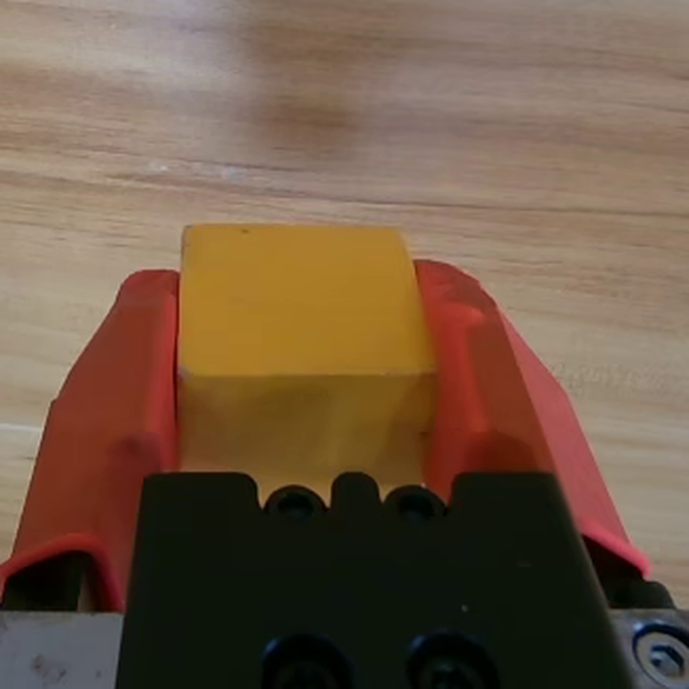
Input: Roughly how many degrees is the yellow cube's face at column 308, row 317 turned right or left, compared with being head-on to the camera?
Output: 6 degrees right
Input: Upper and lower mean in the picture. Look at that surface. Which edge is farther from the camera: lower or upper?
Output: the upper edge
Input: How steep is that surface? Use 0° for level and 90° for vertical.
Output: 81 degrees
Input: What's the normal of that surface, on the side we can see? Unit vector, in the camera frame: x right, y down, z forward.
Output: (0.10, -0.66, -0.74)
